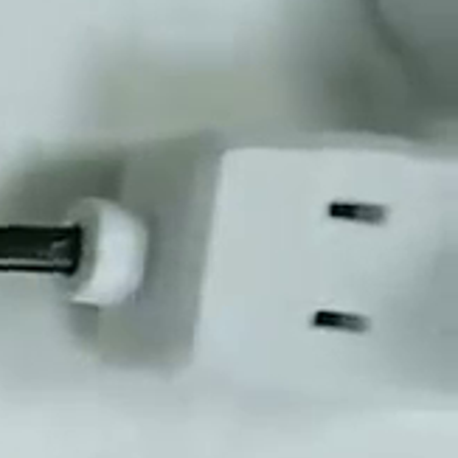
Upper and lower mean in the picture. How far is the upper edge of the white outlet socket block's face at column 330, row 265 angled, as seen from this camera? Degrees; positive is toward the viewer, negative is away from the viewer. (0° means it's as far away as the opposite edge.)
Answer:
1
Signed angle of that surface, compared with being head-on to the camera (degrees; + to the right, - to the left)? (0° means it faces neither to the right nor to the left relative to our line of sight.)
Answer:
36
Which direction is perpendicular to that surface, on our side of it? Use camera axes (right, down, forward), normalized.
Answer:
[0.53, -0.01, -0.85]
